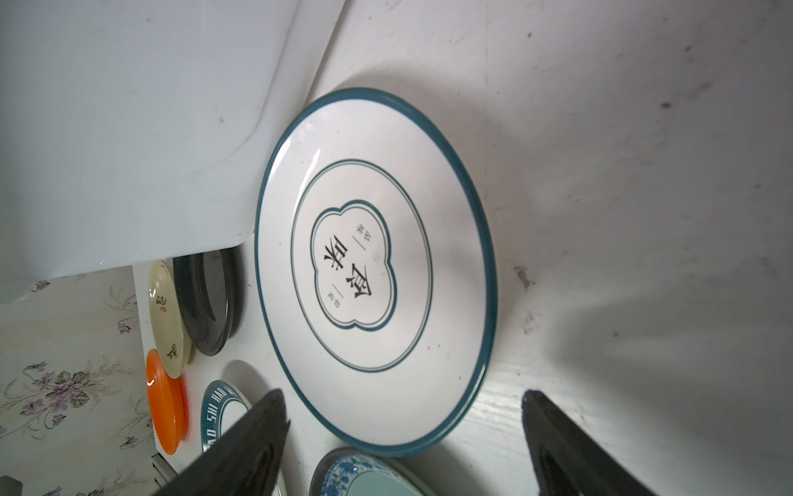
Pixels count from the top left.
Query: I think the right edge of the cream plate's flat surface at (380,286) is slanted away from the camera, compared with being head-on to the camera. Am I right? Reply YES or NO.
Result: NO
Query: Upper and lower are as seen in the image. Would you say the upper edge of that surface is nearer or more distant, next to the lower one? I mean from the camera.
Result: Nearer.
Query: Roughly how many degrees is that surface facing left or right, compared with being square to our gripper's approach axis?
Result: 39° left.
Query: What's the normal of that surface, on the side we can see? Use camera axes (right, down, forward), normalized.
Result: [-0.62, 0.09, -0.78]
